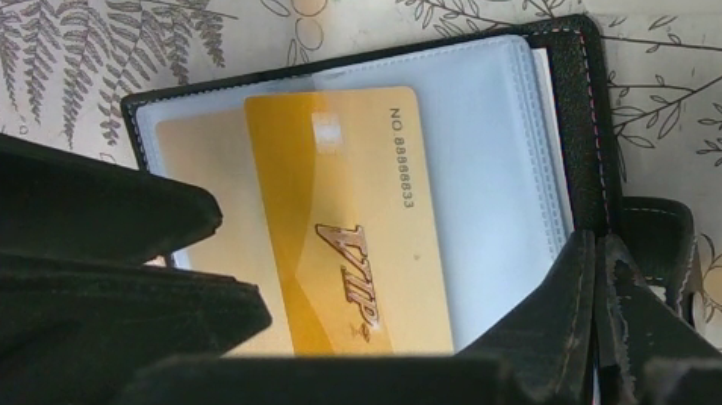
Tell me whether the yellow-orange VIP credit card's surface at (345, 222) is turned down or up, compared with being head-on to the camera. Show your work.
Normal (right, down, forward): (-0.62, 0.27, -0.74)
Result: Down
